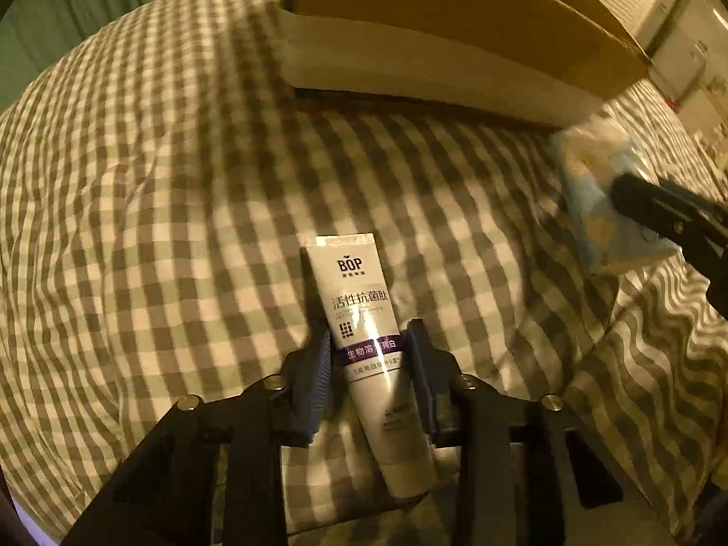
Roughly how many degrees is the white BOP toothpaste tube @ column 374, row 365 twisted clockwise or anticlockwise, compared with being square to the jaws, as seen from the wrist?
Anticlockwise by 18 deg
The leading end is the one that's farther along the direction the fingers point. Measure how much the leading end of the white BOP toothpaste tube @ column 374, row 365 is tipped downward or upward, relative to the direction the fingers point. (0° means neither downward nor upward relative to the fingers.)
Upward by 57 deg
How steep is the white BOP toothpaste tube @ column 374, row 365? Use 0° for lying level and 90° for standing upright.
0 deg
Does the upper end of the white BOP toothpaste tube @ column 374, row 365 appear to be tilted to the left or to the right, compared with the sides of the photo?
To the left
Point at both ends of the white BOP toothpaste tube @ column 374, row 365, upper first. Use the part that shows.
column 337, row 231 and column 413, row 496
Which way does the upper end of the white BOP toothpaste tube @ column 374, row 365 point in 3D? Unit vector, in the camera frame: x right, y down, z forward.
[-0.26, -0.94, 0.23]
